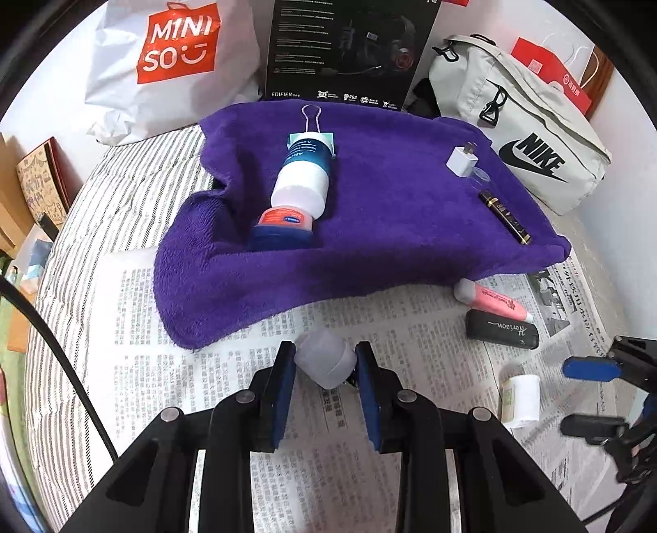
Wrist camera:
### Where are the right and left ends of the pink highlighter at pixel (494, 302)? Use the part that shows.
(533, 319) and (453, 286)

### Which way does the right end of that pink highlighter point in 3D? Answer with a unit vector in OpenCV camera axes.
[0.95, 0.30, -0.02]

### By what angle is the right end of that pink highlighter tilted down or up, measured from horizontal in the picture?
Down by 22 deg

